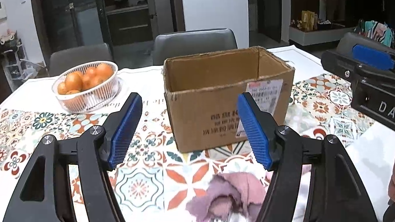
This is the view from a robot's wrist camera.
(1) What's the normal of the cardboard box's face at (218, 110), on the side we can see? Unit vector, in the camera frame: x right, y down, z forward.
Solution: (0.16, 0.62, -0.77)
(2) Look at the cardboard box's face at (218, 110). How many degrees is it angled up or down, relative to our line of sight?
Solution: Down by 40°.
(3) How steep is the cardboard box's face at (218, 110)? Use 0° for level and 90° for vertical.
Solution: 90°.
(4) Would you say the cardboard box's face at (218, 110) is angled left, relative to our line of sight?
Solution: No.
